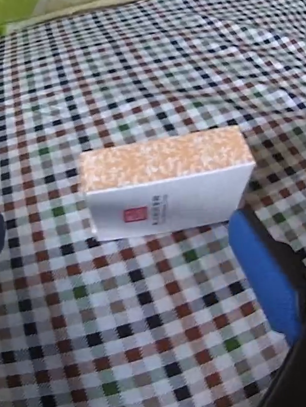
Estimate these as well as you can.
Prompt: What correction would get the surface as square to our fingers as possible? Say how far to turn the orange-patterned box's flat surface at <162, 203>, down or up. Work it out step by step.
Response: Normal (right, down, forward): x=0.19, y=0.78, z=-0.60
Fingers: x=-0.12, y=-0.49, z=0.86
Result: turn it 22 degrees up

